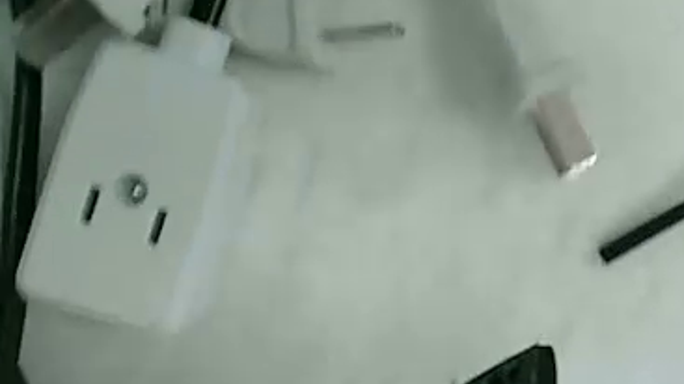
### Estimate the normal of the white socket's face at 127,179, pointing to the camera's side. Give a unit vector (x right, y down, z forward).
[-0.14, -0.06, -0.99]

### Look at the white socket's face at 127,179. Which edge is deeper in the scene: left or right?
The left edge

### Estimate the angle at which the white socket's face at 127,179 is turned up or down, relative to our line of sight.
Up by 4 degrees

